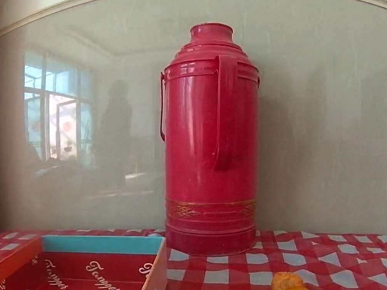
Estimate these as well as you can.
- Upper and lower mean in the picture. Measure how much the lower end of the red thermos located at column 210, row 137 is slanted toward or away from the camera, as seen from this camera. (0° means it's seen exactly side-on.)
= Away from the camera by 2 deg.
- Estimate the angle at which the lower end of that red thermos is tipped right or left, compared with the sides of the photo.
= 0 deg.
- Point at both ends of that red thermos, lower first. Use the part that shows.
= column 210, row 255 and column 209, row 22
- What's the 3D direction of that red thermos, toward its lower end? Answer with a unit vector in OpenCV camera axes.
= [0.02, 1.00, 0.06]
